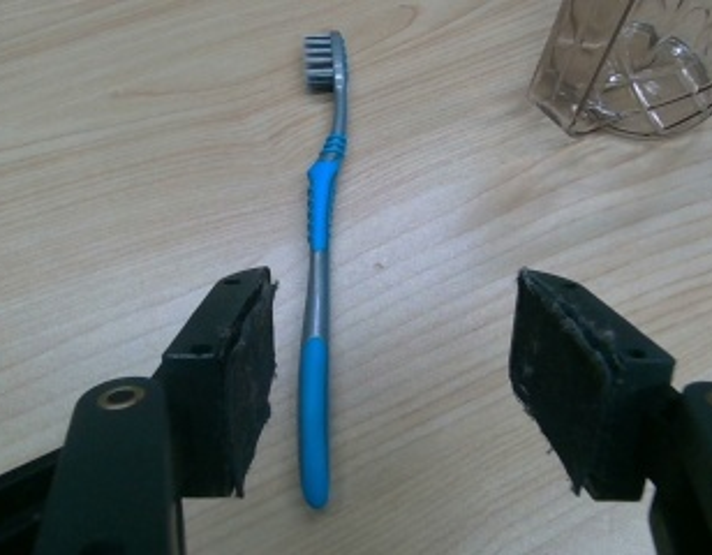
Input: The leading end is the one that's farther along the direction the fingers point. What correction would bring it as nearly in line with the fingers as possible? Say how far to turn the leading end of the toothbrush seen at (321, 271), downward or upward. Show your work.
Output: Ends: upper (341, 33); lower (302, 507)
Axis, lower to upper (right, down, forward): [0.05, -0.91, 0.41]
Fingers: [-0.02, -0.30, 0.95]
Result: turn it downward by 49 deg
